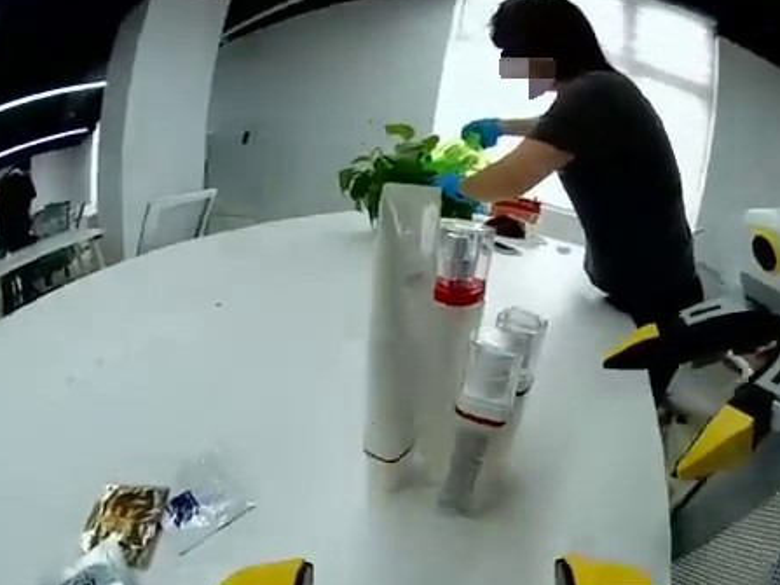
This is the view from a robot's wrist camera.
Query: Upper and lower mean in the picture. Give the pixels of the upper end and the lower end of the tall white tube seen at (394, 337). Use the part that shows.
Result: (410, 185) and (384, 490)
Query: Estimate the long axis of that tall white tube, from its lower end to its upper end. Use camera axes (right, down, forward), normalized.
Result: (0.07, -0.93, -0.35)
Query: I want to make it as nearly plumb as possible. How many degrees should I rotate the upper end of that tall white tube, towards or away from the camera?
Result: turn it away from the camera by 2°
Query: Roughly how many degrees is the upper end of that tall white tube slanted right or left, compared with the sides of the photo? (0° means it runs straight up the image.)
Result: right by 5°
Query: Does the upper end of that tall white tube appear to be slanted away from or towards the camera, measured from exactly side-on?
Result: towards
